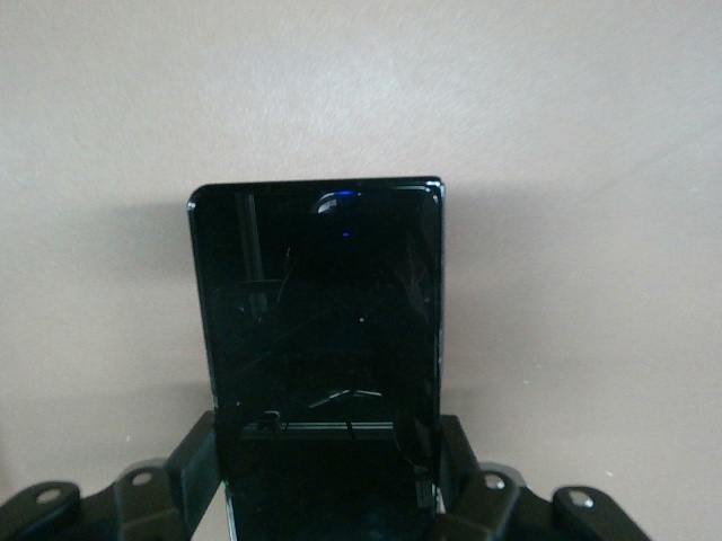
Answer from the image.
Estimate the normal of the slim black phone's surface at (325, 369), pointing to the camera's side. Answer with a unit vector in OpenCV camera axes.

x=0.00, y=0.21, z=-0.98

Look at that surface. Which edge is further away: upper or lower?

lower

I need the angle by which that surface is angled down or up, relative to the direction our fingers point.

6 degrees down

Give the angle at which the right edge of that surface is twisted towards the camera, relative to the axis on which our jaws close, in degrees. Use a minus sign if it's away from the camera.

0

